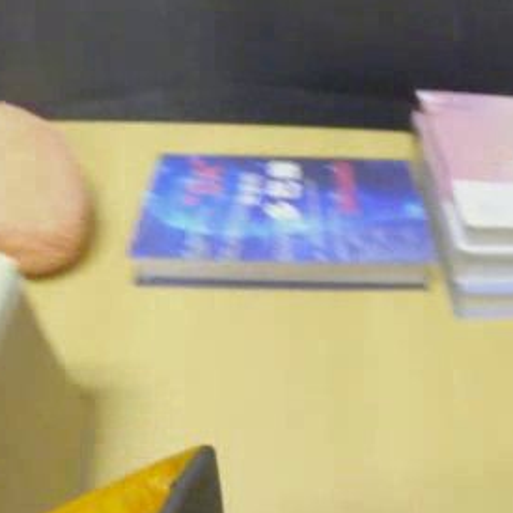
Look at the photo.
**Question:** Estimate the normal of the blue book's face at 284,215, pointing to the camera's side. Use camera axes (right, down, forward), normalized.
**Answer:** x=-0.02, y=-0.72, z=-0.69

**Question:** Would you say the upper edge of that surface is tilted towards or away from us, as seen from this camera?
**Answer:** Away from us.

